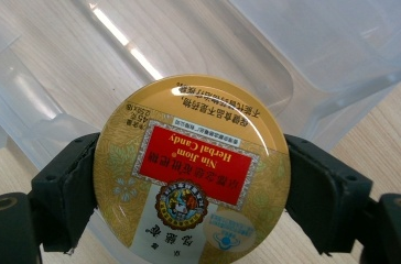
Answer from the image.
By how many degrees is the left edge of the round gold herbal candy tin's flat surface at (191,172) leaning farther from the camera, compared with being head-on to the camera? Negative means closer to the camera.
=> -4
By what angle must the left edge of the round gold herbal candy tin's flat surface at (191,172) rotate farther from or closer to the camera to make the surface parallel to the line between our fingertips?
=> turn it closer to the camera by 2 degrees
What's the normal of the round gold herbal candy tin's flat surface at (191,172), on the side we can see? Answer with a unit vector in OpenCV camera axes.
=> (0.11, 0.05, -0.99)
